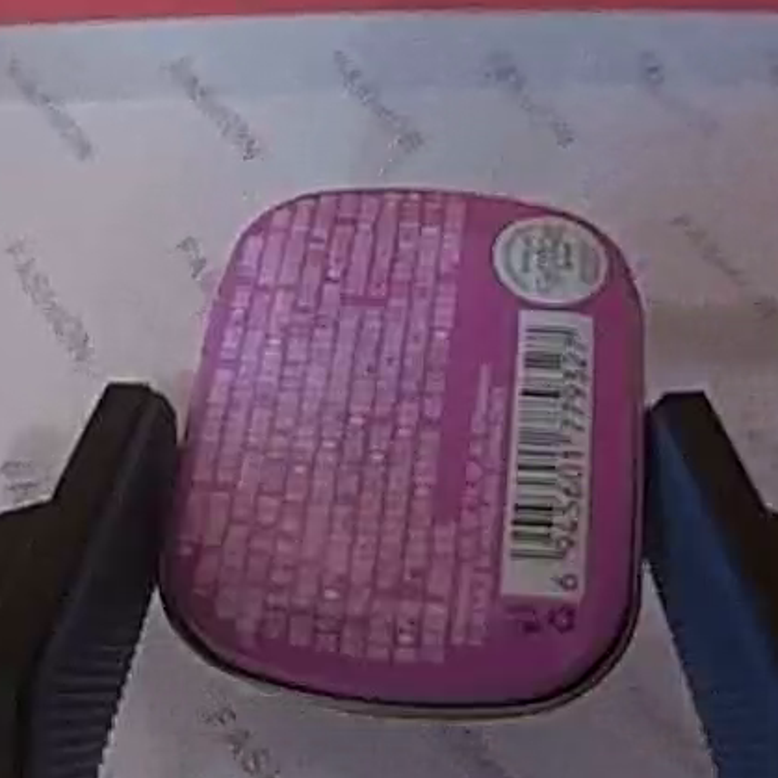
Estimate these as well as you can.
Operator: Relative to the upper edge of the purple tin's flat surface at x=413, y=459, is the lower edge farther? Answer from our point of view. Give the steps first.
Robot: Normal (right, down, forward): [0.00, -0.39, -0.92]
Result: No
